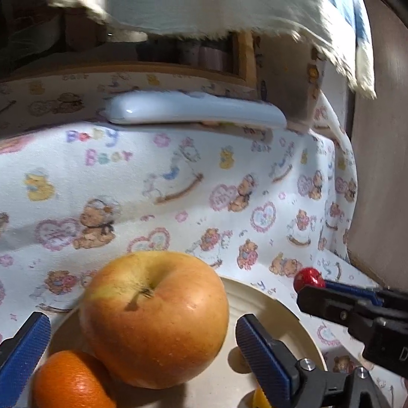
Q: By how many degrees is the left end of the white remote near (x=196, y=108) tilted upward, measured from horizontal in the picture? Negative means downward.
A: 3
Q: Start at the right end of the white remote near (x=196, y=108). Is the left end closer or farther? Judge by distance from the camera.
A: closer
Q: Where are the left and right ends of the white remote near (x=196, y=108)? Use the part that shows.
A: (x=104, y=110) and (x=286, y=120)
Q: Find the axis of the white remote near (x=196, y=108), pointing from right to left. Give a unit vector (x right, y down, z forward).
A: (-0.88, 0.12, -0.46)
